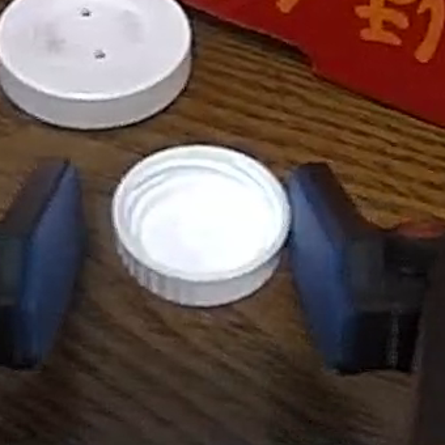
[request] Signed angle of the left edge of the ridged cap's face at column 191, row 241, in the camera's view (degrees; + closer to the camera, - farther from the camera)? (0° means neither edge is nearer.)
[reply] -2
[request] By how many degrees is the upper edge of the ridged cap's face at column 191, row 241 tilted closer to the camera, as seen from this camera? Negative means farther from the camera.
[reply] -1
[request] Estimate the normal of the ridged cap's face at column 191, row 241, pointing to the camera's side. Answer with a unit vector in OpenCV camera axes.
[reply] [-0.01, -0.03, -1.00]
